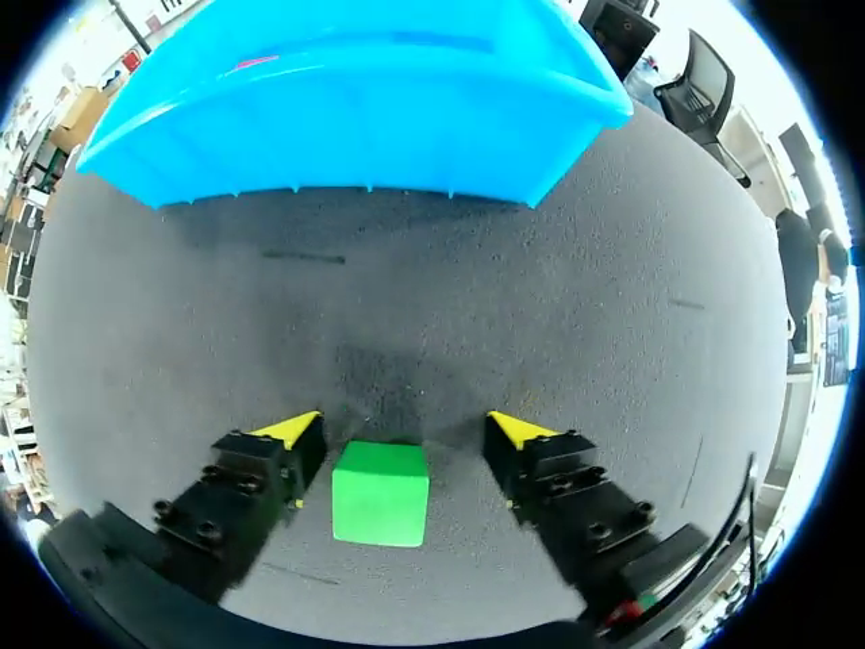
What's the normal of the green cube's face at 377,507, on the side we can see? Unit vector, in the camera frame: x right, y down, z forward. [0.10, -0.12, -0.99]
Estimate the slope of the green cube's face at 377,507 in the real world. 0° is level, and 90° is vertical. 3°
